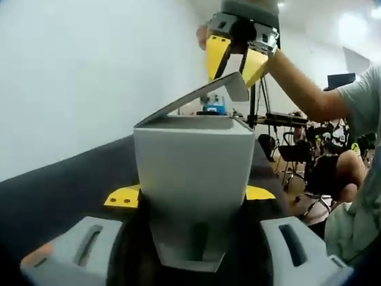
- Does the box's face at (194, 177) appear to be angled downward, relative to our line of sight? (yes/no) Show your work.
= Normal (right, down, forward): [-0.15, 0.29, -0.95]
Result: yes
